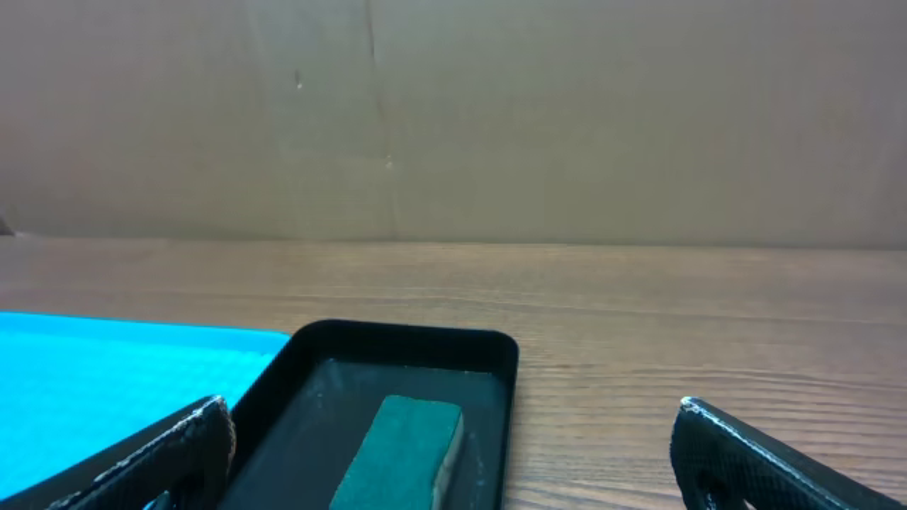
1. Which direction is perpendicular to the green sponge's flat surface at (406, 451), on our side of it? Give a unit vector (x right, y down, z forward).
x=-0.04, y=-0.90, z=-0.43
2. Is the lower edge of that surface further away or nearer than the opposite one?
nearer
